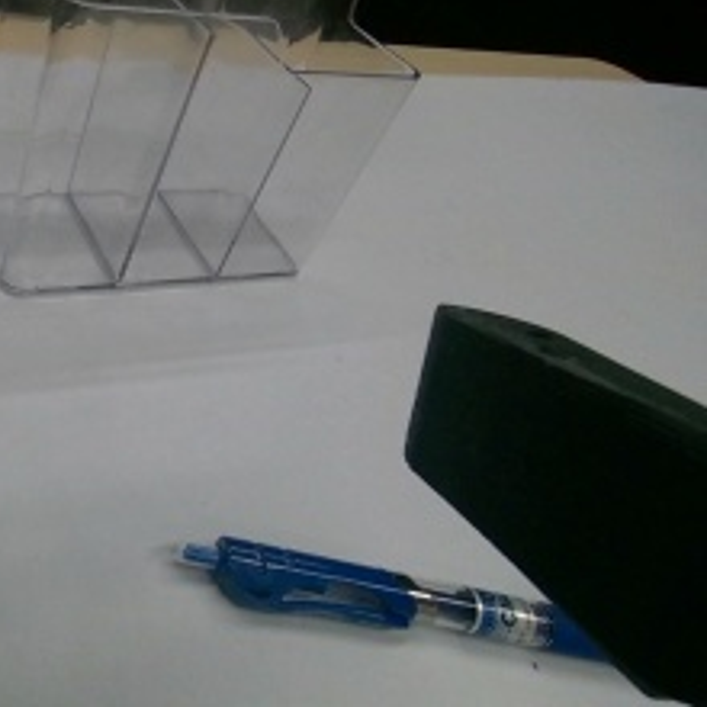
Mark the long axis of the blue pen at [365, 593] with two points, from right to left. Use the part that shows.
[601, 635] and [179, 561]

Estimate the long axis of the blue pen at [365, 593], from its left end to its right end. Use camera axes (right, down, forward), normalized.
x=0.85, y=0.18, z=0.49

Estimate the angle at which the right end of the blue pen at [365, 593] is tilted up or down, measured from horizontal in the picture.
10 degrees down

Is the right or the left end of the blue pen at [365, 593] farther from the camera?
right

